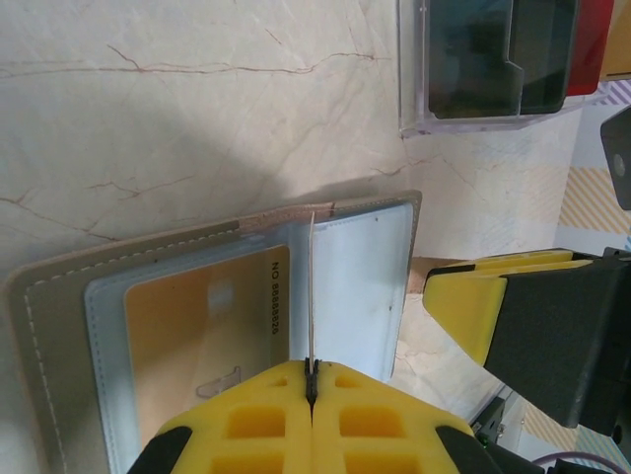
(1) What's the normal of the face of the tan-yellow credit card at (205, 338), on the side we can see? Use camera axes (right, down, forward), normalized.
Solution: x=0.75, y=0.21, z=-0.63
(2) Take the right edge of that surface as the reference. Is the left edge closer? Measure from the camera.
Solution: Yes.
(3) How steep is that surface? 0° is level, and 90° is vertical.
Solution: 1 degree.
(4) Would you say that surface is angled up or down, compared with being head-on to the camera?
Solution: Down.
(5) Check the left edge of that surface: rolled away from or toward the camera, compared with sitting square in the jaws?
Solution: Toward the camera.
